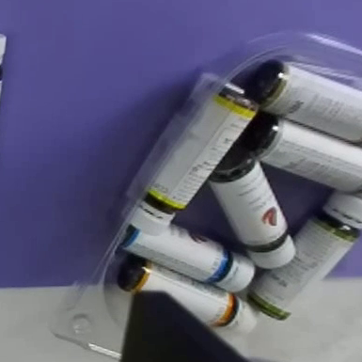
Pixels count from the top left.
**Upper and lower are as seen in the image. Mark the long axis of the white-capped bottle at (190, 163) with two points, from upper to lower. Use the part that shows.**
(243, 89) and (140, 231)

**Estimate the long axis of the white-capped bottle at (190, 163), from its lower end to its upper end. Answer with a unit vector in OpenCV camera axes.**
x=0.53, y=-0.83, z=-0.18

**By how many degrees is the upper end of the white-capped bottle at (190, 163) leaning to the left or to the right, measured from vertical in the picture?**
To the right by 36 degrees.

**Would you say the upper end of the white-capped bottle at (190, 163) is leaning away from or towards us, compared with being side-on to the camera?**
Towards us.

